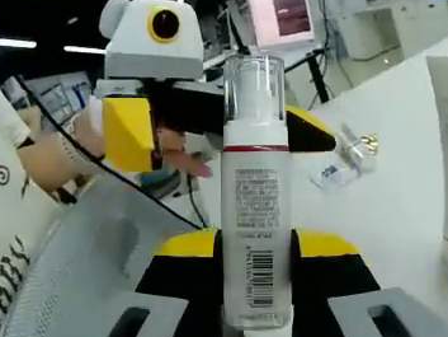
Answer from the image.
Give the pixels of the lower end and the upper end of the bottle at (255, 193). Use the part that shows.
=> (256, 328) and (256, 56)
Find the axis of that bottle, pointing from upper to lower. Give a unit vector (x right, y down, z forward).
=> x=-0.02, y=1.00, z=-0.06
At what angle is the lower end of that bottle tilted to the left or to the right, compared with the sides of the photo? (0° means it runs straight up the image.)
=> 0°
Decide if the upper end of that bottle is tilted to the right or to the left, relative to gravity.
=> right
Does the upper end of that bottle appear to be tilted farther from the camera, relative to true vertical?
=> yep
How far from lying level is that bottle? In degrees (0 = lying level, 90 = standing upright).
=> 52°
